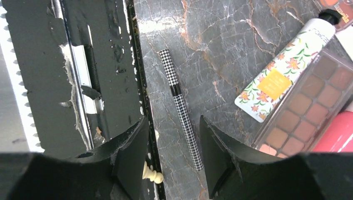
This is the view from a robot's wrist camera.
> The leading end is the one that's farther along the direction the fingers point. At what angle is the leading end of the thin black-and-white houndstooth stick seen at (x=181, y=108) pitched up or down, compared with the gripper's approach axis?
Up by 45 degrees
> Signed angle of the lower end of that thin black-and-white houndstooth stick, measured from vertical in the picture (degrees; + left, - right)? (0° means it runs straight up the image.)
-17
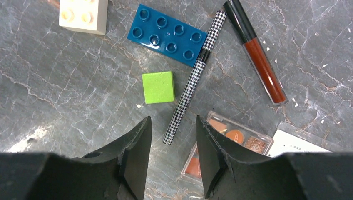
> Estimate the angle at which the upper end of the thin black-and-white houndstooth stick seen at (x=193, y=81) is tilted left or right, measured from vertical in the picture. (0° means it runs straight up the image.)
Right by 23 degrees
